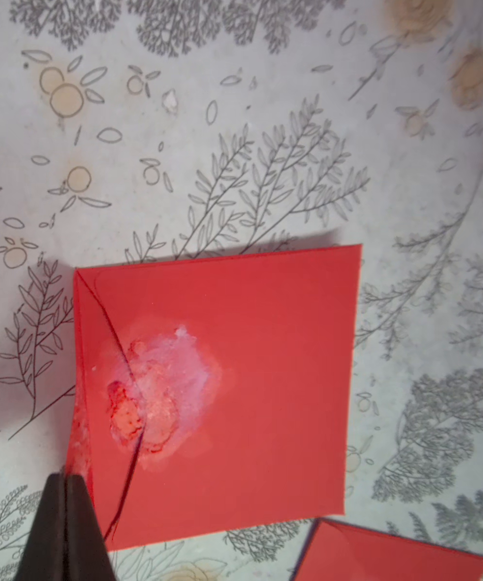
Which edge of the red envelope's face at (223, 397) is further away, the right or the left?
the right edge
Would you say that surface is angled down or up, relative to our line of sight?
down
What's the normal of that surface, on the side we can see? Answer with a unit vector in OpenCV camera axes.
(0.56, 0.13, -0.82)
